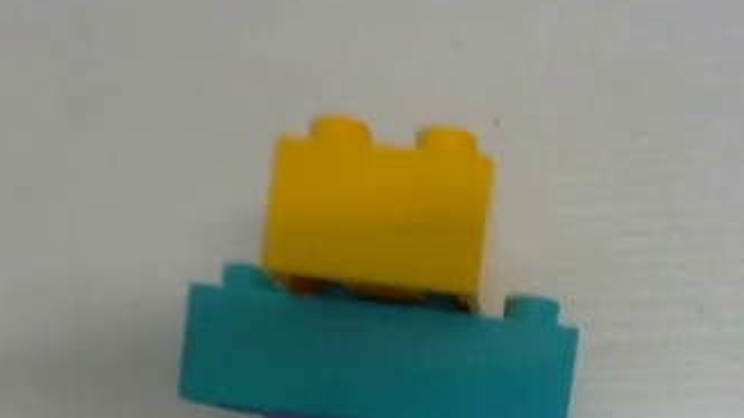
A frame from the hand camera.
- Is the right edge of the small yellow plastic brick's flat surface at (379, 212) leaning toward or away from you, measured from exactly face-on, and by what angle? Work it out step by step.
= Normal (right, down, forward): x=-0.13, y=-0.28, z=-0.95
Result: Toward by 7 degrees.
